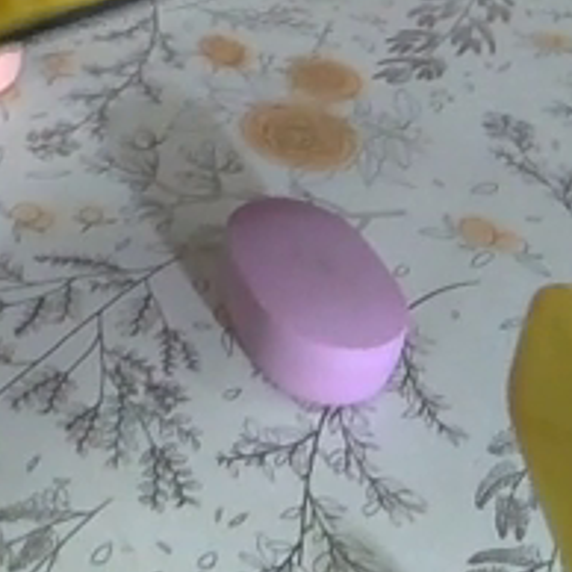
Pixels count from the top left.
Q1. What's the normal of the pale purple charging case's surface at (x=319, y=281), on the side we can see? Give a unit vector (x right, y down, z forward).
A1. (0.17, -0.71, -0.69)

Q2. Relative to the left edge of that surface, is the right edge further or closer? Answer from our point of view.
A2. Further.

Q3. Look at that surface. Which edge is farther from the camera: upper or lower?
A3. The upper edge.

